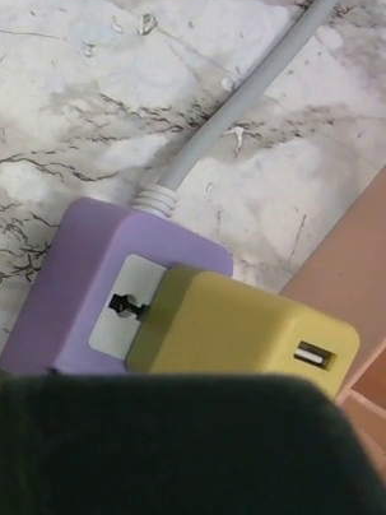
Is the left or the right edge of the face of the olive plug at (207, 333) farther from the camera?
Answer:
Left
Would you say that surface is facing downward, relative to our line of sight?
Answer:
No
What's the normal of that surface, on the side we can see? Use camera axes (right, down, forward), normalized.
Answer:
x=-0.66, y=-0.32, z=-0.68
